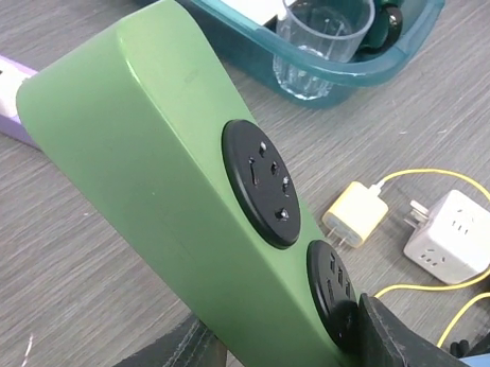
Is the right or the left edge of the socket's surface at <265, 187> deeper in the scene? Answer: Right
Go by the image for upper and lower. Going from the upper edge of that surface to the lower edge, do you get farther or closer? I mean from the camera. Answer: Closer
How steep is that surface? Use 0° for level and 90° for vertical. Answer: 48°
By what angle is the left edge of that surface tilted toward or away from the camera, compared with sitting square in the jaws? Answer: Toward by 58°
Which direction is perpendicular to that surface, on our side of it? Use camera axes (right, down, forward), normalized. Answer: [0.80, -0.42, -0.43]
